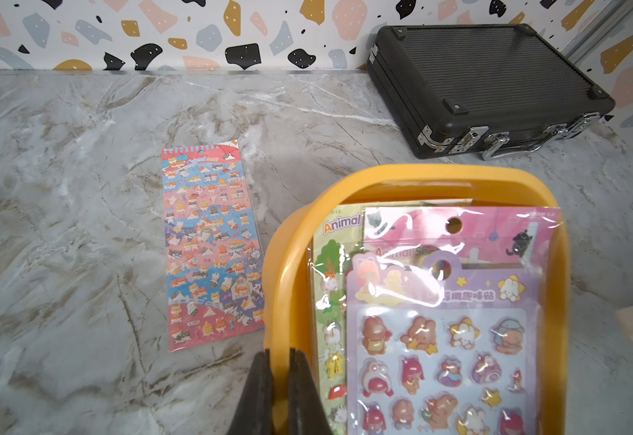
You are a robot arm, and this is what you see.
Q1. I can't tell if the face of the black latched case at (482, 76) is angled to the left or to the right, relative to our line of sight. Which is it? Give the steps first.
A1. Normal (right, down, forward): x=0.23, y=-0.48, z=-0.85
Result: to the right

